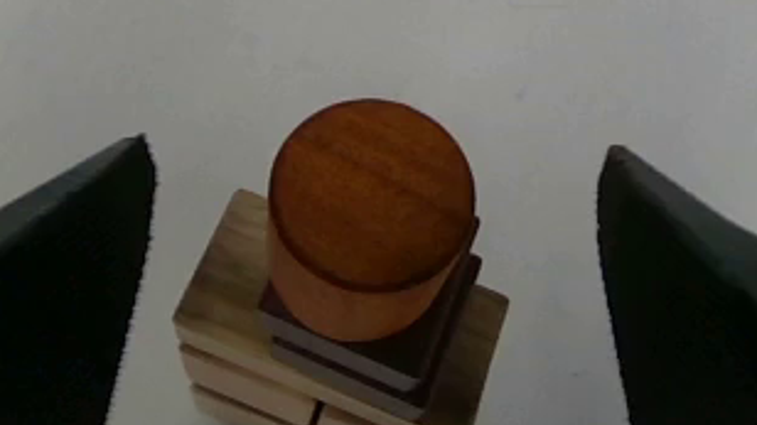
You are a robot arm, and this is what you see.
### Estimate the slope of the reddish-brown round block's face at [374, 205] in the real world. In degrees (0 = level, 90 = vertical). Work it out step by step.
Normal (right, down, forward): x=0.11, y=-0.22, z=-0.97
Up: x=0.11, y=-0.34, z=-0.93
Result: 7 degrees

